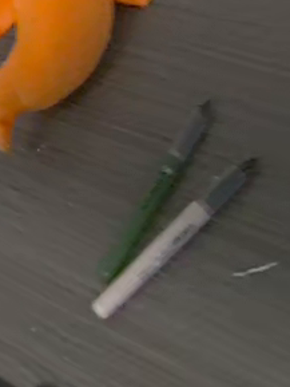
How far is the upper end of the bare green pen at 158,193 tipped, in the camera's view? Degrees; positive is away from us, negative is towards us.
17
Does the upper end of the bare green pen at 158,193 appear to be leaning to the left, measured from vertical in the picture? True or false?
false
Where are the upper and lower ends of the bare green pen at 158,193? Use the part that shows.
210,103 and 105,285
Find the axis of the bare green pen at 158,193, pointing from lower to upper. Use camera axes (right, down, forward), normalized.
x=0.52, y=-0.80, z=0.29
